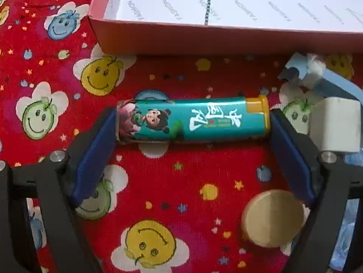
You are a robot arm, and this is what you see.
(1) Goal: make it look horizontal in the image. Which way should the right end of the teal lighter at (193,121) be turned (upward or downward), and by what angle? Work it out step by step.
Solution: Ends: right (269,117); left (116,120)
Result: Turn it 1 deg downward.
